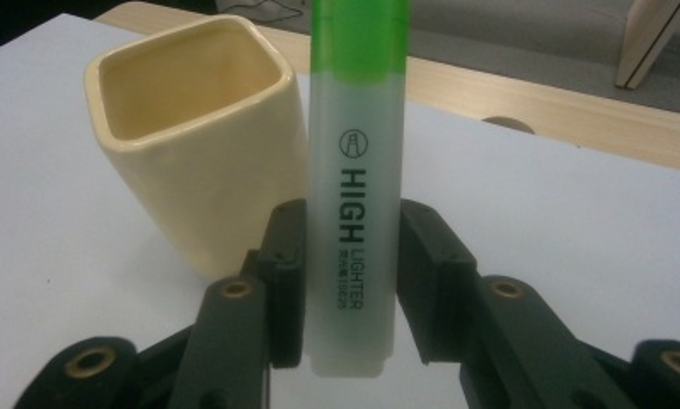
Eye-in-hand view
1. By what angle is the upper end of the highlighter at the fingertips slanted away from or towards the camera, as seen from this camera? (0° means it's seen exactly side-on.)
8° towards the camera
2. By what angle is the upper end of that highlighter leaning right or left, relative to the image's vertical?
3° right
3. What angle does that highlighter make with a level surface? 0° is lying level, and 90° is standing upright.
45°
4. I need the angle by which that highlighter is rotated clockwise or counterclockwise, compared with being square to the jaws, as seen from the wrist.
2° clockwise
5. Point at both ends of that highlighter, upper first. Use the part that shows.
(x=365, y=0) and (x=342, y=377)
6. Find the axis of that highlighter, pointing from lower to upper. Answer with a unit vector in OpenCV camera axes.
x=0.05, y=-0.99, z=-0.15
